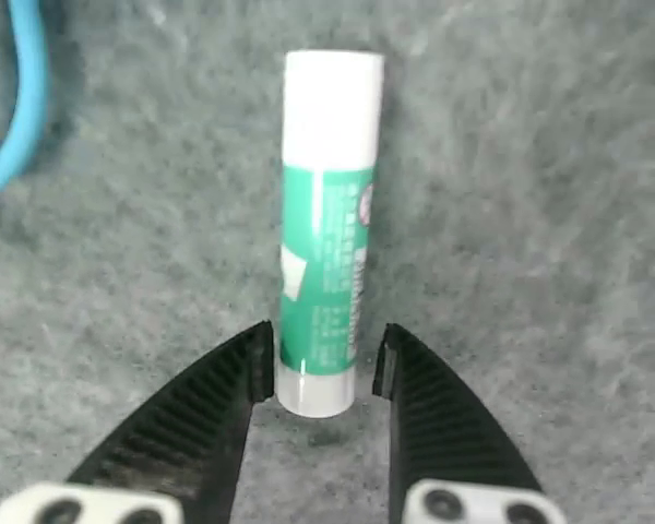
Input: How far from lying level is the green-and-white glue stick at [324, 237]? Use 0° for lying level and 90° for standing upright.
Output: 2 degrees.
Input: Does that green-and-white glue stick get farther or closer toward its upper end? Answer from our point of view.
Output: Closer.
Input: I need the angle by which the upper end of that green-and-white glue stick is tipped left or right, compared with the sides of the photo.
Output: 2 degrees right.
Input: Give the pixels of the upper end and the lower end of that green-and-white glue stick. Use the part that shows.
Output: [331, 50] and [317, 418]
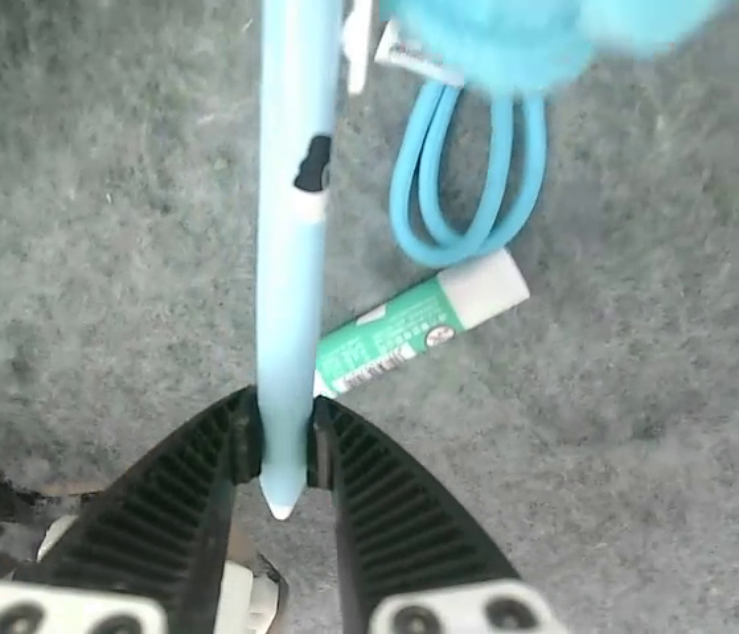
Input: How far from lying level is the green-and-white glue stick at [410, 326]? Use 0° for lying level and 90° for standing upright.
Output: 0 degrees.
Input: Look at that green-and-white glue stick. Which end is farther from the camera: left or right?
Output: Left.
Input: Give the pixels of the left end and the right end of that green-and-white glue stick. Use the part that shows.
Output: [308, 380] and [518, 269]
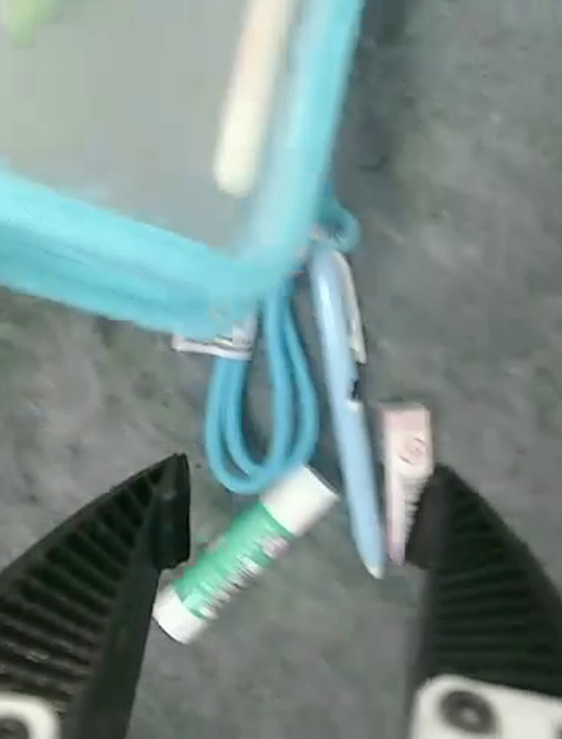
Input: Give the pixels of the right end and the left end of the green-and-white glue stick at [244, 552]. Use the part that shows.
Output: [321, 479] and [163, 630]
